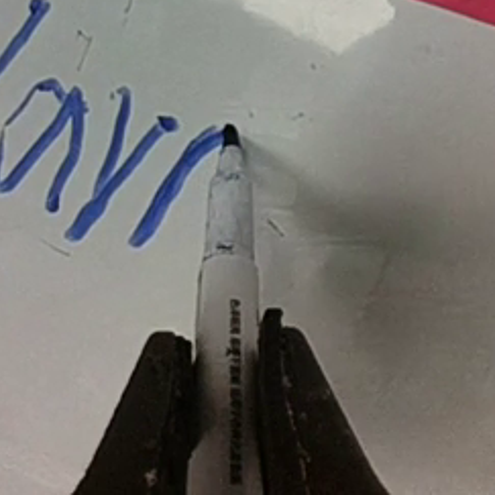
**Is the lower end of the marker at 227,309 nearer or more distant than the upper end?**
nearer

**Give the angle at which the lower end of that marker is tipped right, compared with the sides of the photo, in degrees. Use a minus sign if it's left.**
0

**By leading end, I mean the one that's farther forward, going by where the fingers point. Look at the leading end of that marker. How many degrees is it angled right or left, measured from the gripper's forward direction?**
right by 1°

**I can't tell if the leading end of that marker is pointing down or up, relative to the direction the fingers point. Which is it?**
down

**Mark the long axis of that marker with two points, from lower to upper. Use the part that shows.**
226,494 and 228,125

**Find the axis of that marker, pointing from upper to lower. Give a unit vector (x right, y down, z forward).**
x=0.02, y=0.61, z=-0.79

